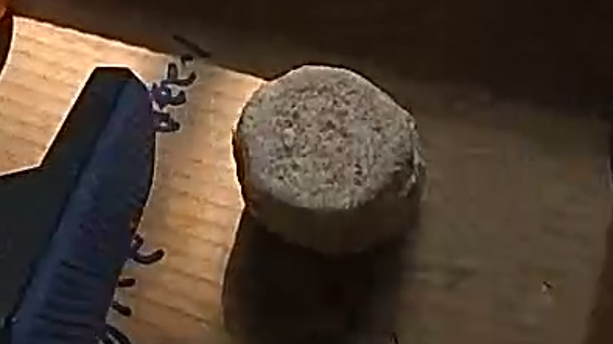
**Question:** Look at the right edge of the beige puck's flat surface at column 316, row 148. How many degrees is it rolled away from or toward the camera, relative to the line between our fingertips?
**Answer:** 6° toward

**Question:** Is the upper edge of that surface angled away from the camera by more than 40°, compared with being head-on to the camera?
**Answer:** No

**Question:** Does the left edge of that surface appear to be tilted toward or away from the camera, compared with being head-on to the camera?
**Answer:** Away

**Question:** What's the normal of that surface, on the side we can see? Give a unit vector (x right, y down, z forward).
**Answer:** x=-0.16, y=-0.26, z=-0.95

